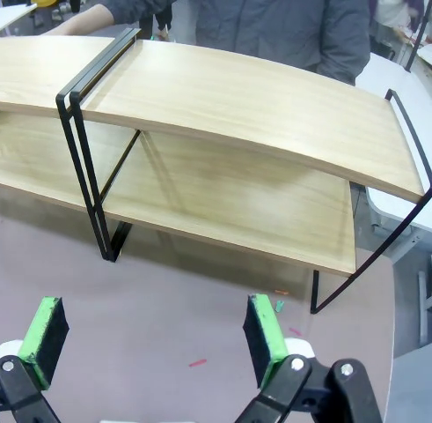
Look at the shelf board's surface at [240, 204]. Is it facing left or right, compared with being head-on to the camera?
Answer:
Right
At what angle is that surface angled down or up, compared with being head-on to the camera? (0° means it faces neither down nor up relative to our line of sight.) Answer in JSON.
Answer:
{"direction": "up", "degrees": 39}
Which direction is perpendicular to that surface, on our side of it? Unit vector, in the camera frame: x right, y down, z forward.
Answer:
x=0.14, y=-0.60, z=-0.79
